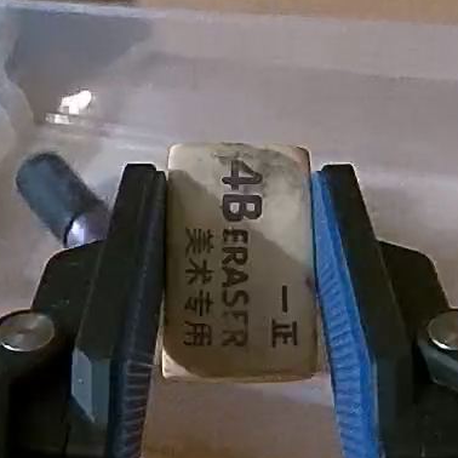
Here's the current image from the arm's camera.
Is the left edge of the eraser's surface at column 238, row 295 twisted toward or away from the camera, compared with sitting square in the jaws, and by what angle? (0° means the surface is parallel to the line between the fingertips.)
away by 2°
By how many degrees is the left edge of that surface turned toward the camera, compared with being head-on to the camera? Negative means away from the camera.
-1
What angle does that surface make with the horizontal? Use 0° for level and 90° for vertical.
27°
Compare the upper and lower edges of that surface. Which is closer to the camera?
lower
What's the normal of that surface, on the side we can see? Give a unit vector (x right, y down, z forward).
(-0.03, -0.25, -0.97)
